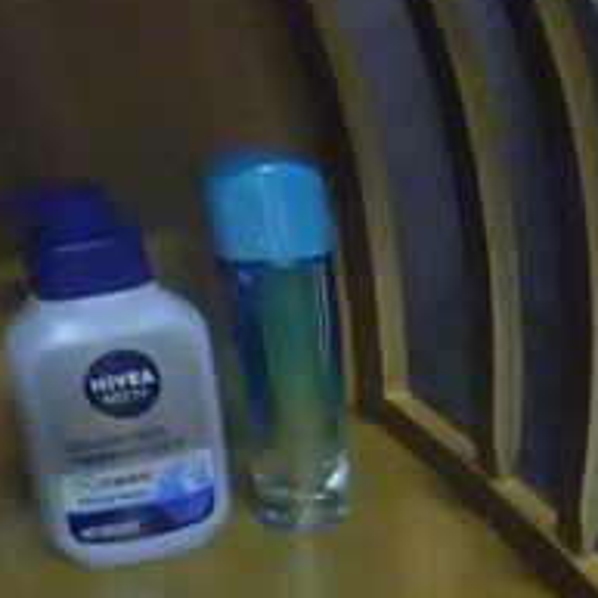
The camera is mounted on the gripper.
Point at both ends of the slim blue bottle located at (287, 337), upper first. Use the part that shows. (251, 150) and (302, 529)
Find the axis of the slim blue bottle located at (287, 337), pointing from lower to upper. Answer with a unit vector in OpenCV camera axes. (-0.06, -0.93, -0.37)
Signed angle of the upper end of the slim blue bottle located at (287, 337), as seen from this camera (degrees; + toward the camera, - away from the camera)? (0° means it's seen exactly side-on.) 25
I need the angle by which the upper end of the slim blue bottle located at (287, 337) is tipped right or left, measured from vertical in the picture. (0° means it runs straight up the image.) Left by 8°
